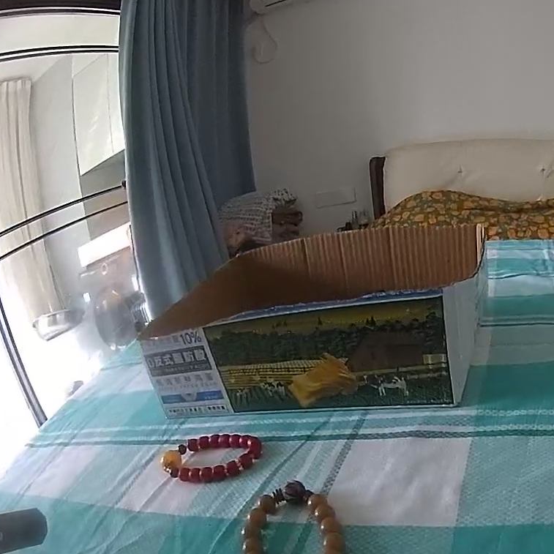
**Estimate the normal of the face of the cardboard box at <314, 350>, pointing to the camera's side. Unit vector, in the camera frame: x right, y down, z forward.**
[-0.44, 0.32, -0.84]

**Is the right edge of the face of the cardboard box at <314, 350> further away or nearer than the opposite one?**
Nearer

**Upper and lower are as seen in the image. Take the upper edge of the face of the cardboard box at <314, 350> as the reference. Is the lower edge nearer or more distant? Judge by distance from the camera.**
More distant

